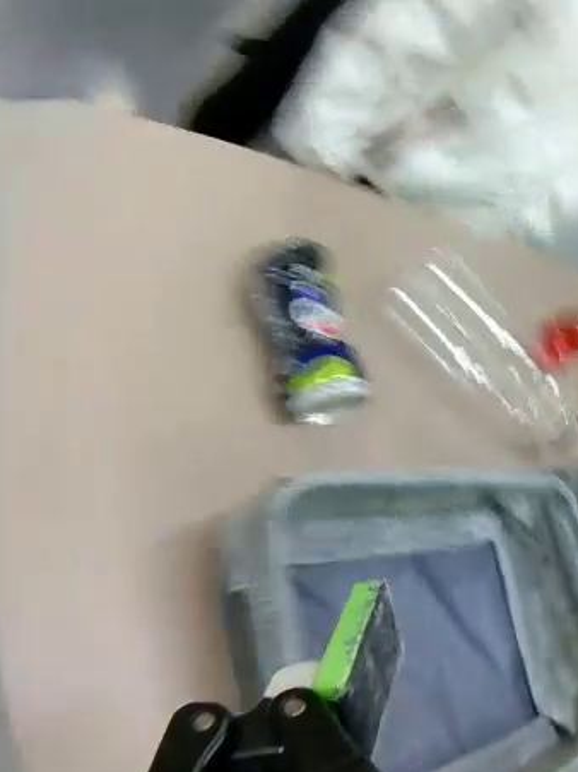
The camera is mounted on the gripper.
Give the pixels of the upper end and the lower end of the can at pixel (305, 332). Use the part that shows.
(277, 243) and (335, 421)

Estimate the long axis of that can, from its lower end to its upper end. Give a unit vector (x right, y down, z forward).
(-0.28, -0.87, 0.41)

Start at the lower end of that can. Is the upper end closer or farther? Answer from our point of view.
Farther

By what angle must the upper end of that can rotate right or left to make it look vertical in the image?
Turn it 18° right

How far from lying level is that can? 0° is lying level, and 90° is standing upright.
2°

